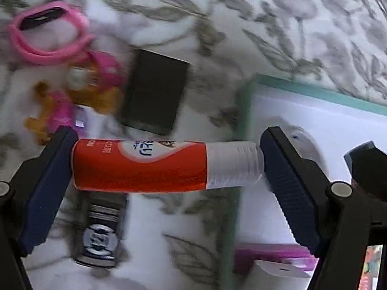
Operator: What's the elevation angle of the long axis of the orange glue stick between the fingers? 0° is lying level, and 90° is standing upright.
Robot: 12 degrees
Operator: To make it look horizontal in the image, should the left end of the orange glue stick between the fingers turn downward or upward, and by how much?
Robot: turn it upward by 1 degree
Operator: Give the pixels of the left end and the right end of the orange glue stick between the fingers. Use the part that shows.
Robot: (71, 165) and (263, 162)
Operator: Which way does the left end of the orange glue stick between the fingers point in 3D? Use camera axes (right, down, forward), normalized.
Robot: (-0.99, 0.03, -0.12)
